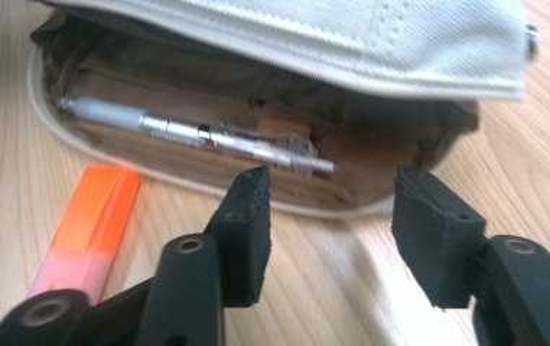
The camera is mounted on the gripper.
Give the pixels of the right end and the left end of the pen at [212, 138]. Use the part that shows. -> [334, 169] and [57, 100]
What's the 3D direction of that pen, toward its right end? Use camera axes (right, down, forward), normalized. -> (0.94, 0.25, -0.22)
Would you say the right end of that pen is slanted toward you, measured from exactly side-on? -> yes
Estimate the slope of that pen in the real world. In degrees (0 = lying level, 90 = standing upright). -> 1°
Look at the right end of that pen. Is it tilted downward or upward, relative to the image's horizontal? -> down
